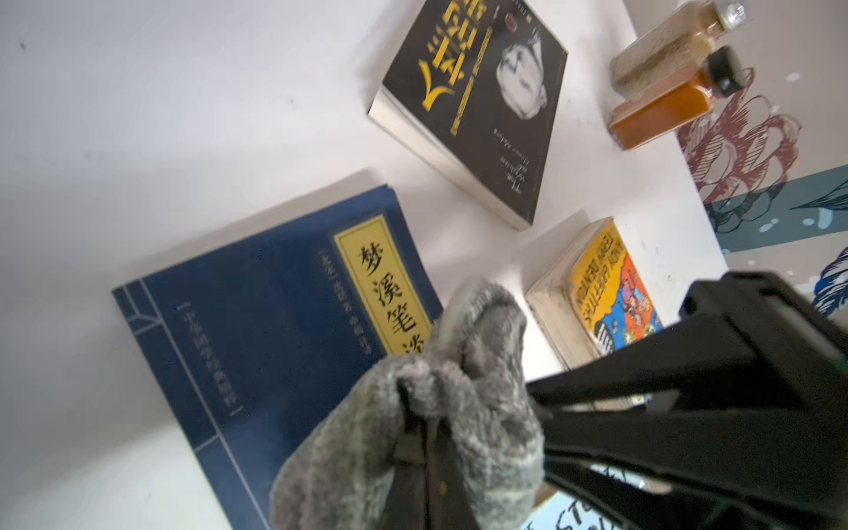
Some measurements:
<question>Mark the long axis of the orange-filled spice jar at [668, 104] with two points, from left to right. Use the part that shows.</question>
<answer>[611, 135] and [740, 64]</answer>
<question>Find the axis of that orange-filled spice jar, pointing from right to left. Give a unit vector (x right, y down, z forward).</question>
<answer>x=-0.49, y=0.19, z=0.85</answer>
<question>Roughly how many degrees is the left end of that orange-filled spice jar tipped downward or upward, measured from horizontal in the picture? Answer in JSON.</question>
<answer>{"direction": "down", "degrees": 29}</answer>
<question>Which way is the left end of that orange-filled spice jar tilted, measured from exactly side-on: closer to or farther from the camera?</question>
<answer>Farther.</answer>
